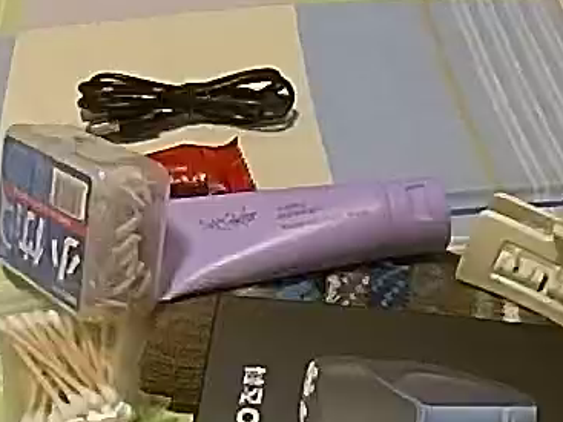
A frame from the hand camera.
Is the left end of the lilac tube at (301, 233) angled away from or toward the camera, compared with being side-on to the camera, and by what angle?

Toward by 4 degrees

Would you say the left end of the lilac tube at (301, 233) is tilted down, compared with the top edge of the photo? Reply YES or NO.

YES

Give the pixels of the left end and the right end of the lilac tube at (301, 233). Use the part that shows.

(152, 256) and (450, 213)

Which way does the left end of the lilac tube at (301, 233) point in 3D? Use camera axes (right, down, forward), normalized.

(-0.99, 0.14, -0.05)

